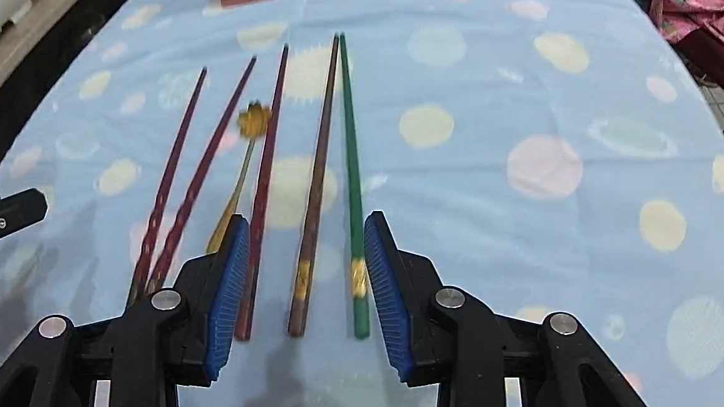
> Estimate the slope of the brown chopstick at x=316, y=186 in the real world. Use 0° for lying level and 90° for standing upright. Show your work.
Ends: upper x=336, y=34; lower x=294, y=337
Axis, lower to upper (right, down, forward): (0.04, -0.85, 0.53)
Up: (-0.13, -0.51, -0.85)
Result: 1 degree
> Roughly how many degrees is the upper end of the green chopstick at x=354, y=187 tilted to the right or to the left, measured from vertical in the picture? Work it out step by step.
Ends: upper x=342, y=33; lower x=360, y=339
Result: 3 degrees left
